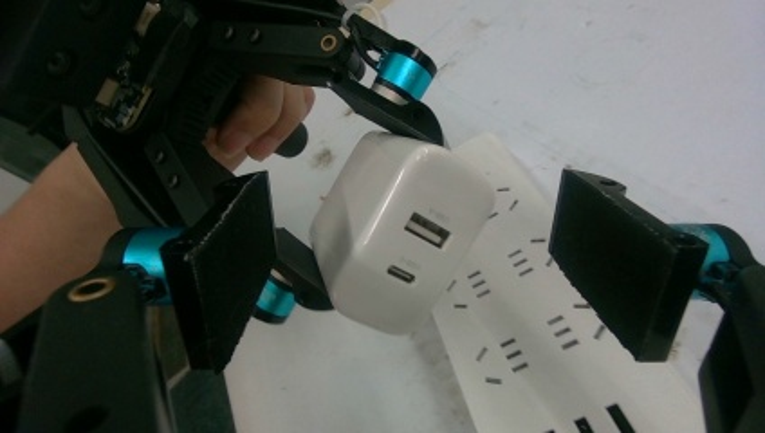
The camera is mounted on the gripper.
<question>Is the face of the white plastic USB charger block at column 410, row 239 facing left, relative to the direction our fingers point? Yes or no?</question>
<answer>no</answer>
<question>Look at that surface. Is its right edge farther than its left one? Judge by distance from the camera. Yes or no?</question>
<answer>yes</answer>
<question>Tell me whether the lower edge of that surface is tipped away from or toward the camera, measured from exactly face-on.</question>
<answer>away</answer>
